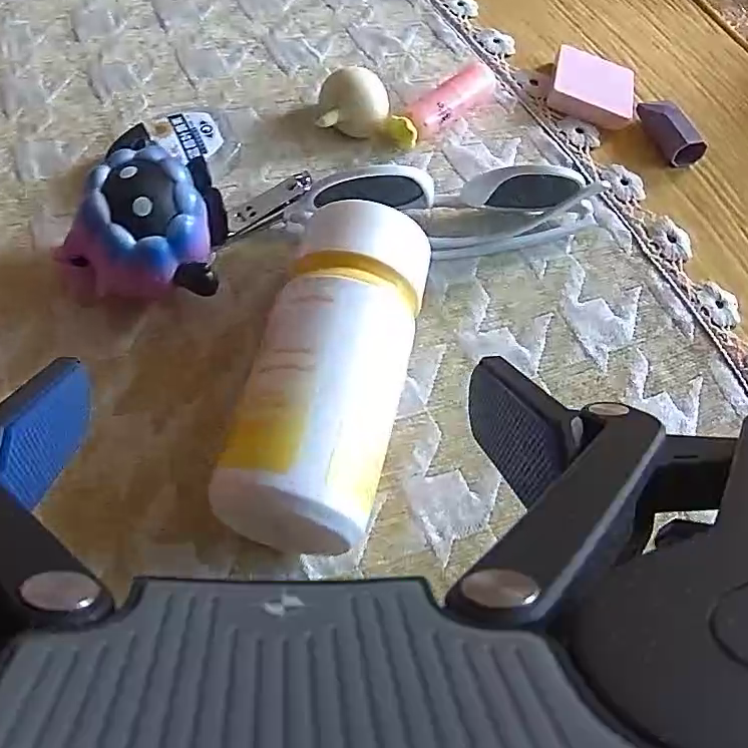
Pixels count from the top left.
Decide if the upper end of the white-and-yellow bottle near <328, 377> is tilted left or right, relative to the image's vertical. Right
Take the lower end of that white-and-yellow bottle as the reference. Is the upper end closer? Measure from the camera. Nope
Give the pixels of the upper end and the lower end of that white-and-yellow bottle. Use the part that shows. <374, 202> and <278, 549>
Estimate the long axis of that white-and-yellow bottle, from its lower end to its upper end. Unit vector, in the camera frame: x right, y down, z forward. x=0.19, y=-0.85, z=0.49
